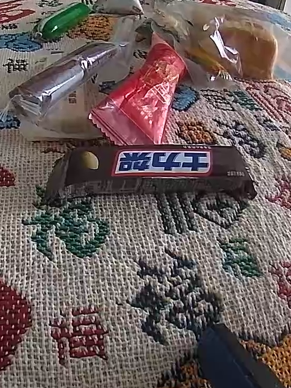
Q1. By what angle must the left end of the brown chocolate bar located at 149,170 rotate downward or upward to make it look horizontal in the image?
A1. Turn it up by 2 degrees

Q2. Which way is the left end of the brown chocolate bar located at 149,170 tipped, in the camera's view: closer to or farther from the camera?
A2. Closer

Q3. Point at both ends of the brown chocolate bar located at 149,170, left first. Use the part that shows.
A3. 42,176 and 255,169

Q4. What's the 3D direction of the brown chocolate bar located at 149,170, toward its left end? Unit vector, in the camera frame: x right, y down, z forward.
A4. (-0.96, 0.05, -0.28)

